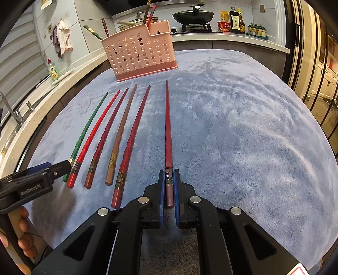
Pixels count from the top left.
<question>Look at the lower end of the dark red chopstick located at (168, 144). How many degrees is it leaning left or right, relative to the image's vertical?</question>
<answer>1° right</answer>
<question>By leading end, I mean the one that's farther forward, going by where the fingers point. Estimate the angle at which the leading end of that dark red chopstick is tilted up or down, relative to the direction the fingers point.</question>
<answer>34° up</answer>
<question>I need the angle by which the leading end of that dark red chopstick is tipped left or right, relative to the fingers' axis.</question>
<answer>2° left</answer>
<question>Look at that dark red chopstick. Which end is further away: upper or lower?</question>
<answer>upper</answer>
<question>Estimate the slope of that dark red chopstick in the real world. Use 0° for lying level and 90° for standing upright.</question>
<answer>1°</answer>
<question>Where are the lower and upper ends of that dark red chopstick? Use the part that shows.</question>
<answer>(170, 208) and (167, 80)</answer>
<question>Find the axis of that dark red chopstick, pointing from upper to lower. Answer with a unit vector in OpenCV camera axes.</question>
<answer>[0.02, 0.73, -0.68]</answer>
